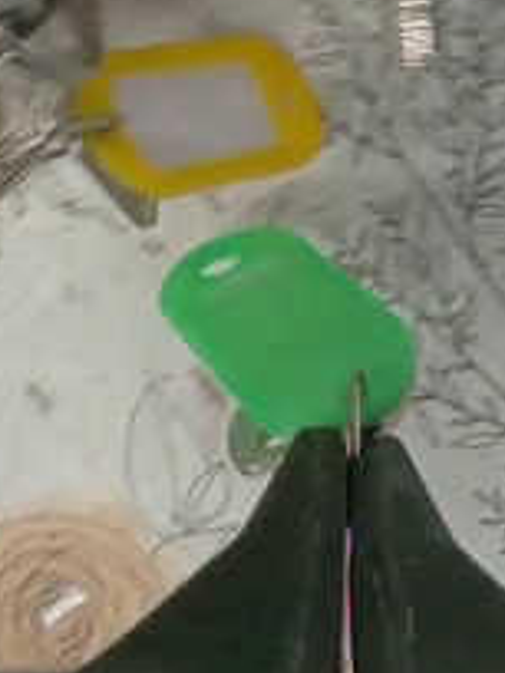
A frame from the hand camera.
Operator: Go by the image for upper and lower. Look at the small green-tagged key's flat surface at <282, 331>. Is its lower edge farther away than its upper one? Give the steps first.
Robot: Normal (right, down, forward): (-0.32, -0.77, -0.54)
Result: No.
